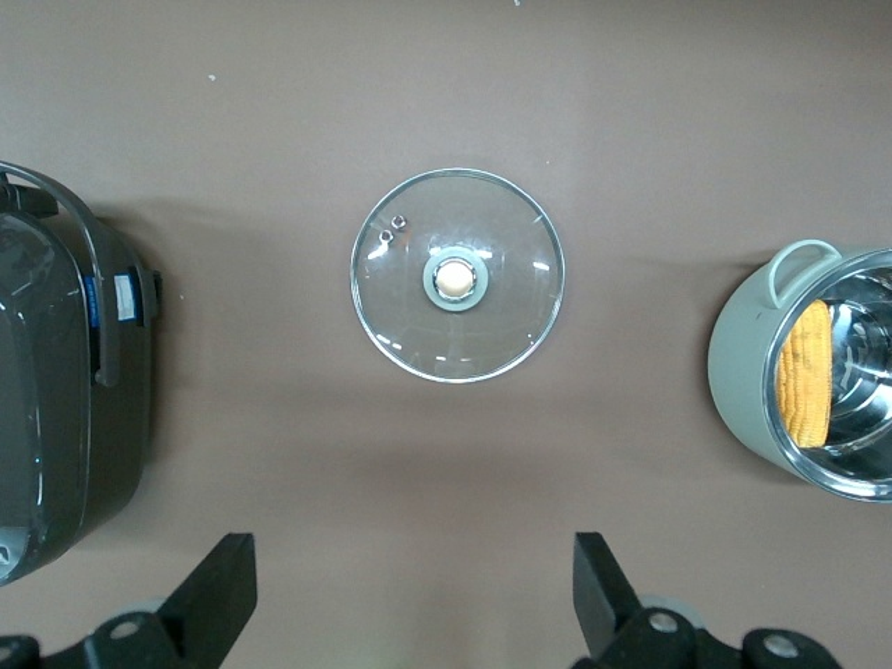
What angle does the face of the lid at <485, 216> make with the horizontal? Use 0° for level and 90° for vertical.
0 degrees
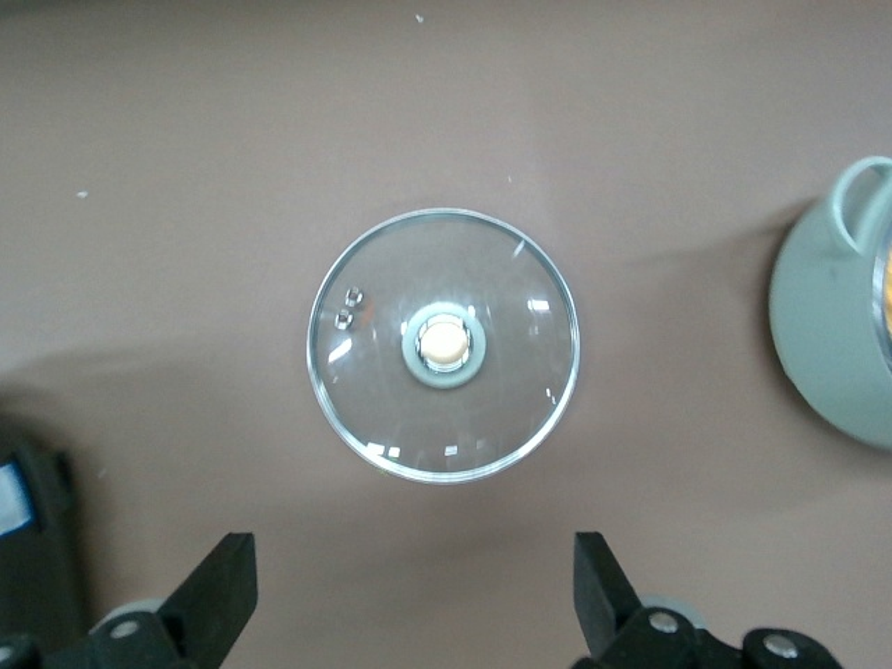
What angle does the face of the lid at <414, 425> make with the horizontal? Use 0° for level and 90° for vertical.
0 degrees
